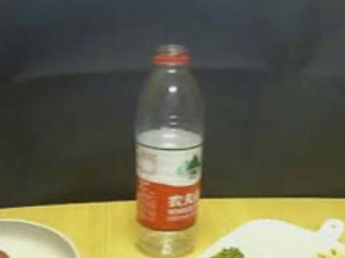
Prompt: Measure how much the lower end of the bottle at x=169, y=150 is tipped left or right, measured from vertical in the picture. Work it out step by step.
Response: Ends: lower x=163, y=257; upper x=173, y=44
Result: 3 deg left

